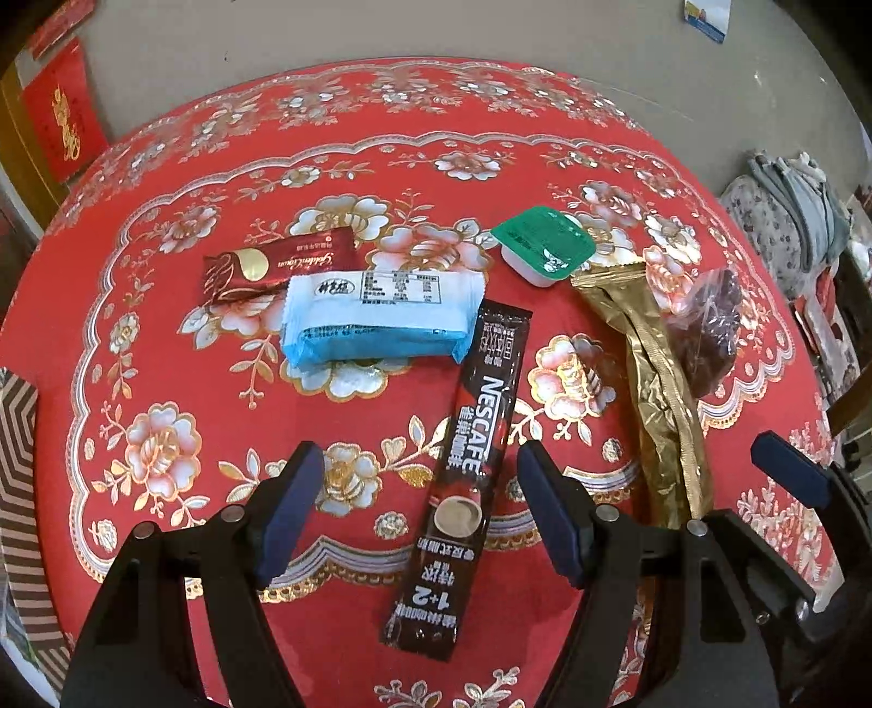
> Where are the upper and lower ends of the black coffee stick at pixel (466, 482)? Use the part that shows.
(506, 303) and (412, 653)
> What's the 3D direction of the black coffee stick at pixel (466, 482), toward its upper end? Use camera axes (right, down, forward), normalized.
(0.26, -0.85, 0.45)
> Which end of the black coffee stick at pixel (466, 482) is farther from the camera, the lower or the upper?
Upper.
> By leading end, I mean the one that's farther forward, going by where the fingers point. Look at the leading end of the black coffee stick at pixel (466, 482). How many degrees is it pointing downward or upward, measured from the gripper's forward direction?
48° up.
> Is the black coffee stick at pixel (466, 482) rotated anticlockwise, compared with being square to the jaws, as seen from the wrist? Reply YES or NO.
NO
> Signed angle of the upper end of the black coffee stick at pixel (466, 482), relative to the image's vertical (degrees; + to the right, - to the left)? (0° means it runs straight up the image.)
15
